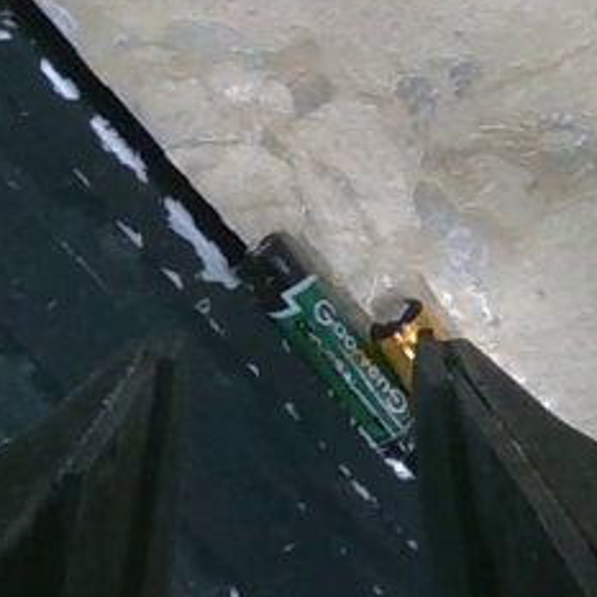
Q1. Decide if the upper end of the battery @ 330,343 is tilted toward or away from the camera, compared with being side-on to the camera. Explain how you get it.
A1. Ends: upper 256,244; lower 406,445
Axis, lower to upper (right, down, forward): (-0.60, -0.79, -0.14)
Result: Toward

